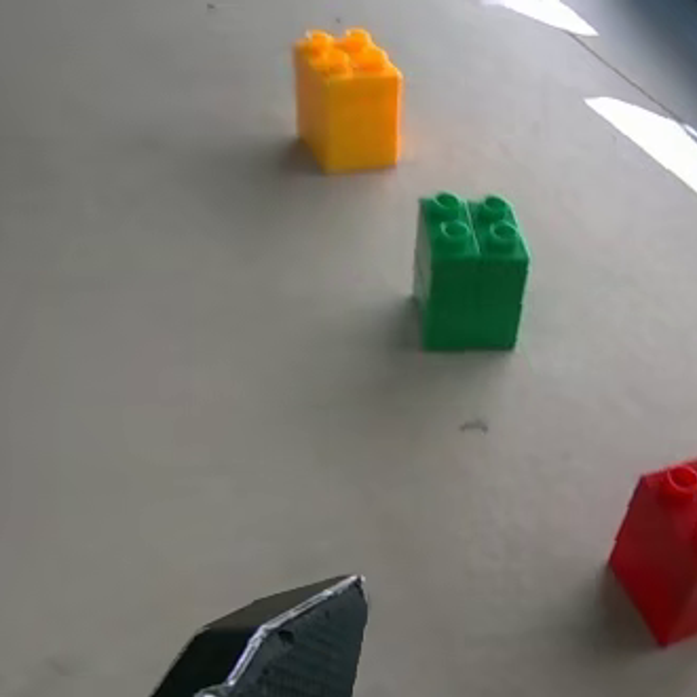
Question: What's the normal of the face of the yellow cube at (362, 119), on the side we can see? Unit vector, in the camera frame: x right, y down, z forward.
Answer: (0.35, 0.64, -0.69)

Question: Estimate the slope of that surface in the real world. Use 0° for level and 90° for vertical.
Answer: 87 deg

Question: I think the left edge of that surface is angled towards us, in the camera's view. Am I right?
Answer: yes

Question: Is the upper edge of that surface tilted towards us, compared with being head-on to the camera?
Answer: yes

